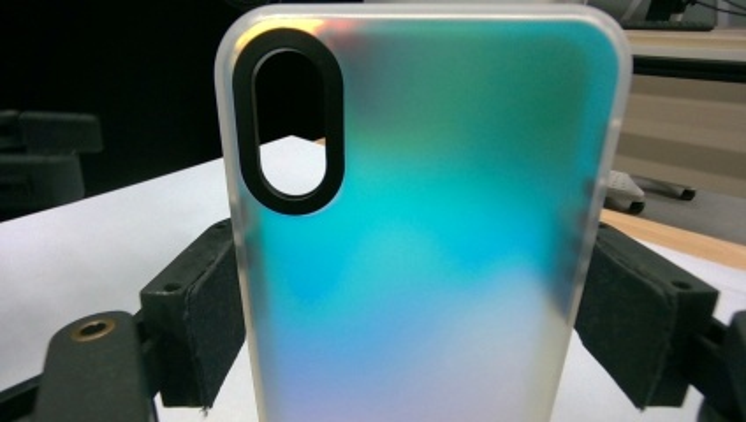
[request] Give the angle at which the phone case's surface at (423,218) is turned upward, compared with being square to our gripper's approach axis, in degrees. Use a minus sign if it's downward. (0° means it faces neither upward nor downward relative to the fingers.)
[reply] -3
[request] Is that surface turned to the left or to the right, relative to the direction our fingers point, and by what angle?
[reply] 0°
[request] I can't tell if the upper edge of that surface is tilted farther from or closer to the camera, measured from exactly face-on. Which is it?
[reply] closer to the camera
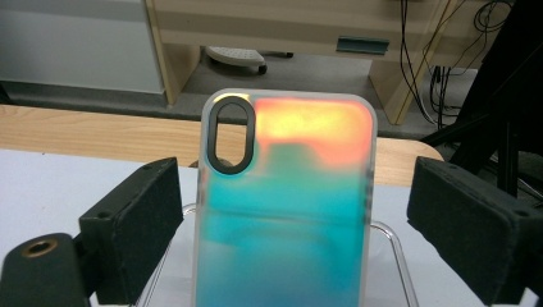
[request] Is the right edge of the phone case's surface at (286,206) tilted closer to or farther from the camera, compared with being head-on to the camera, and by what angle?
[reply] 4° farther from the camera
